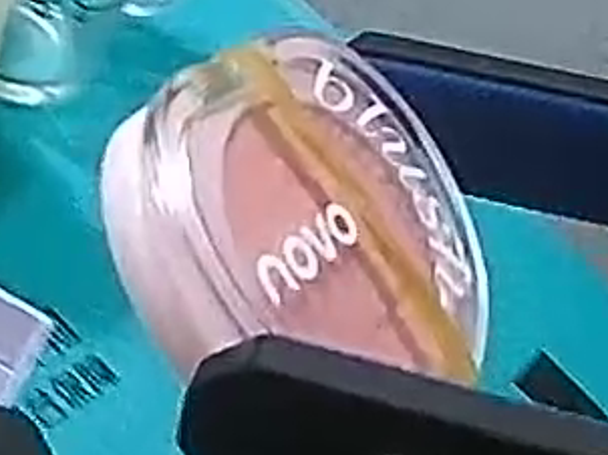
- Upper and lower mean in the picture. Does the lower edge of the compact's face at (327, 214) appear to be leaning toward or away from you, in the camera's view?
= toward me
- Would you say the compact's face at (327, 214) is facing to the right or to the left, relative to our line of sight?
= to the right
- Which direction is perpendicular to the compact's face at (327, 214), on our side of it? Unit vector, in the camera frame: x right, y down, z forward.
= x=0.67, y=-0.43, z=-0.60
